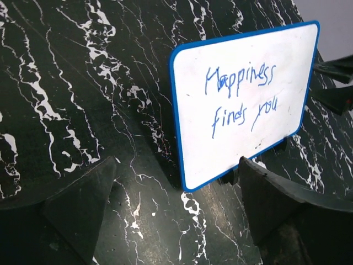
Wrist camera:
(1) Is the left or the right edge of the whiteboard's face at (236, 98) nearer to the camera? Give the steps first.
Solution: Normal (right, down, forward): x=0.54, y=0.35, z=-0.76
Result: left
